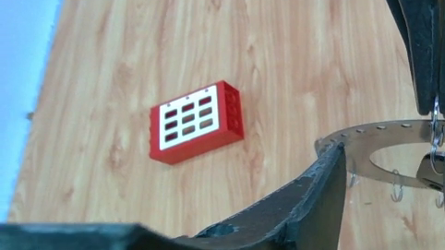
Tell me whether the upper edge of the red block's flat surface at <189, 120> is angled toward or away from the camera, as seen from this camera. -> away
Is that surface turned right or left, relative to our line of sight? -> left
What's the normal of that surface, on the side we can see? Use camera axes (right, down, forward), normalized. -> [-0.59, -0.32, -0.74]
